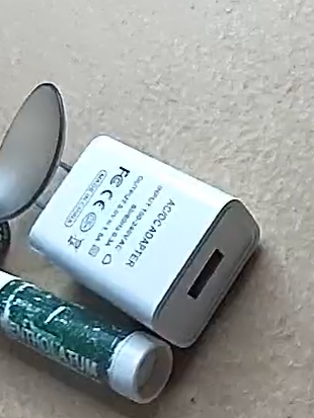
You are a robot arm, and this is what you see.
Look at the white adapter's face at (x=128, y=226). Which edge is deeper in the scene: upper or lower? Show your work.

Normal (right, down, forward): [-0.43, -0.43, -0.79]
Result: The upper edge

